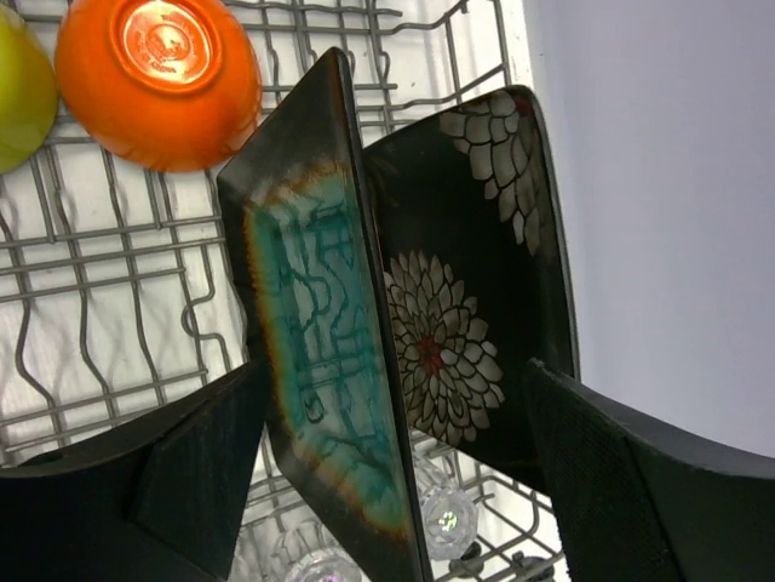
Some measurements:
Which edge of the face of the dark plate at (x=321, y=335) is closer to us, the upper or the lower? the upper edge
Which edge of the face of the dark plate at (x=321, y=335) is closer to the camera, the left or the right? the right edge
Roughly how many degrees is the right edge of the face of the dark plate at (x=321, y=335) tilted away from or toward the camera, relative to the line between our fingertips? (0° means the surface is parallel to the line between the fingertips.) 57° toward the camera
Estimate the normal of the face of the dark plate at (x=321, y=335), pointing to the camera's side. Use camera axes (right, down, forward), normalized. (-0.85, 0.22, -0.49)
